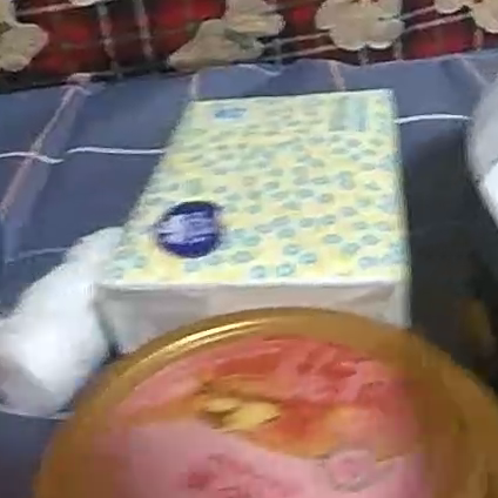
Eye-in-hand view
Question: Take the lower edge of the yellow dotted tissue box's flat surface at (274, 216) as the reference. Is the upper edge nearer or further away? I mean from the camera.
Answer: Further away.

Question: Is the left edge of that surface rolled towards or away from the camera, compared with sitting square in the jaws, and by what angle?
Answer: Away from the camera by 5°.

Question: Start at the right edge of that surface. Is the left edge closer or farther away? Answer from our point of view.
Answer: Farther away.

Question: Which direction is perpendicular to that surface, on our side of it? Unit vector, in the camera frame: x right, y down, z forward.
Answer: [-0.12, -0.77, -0.62]

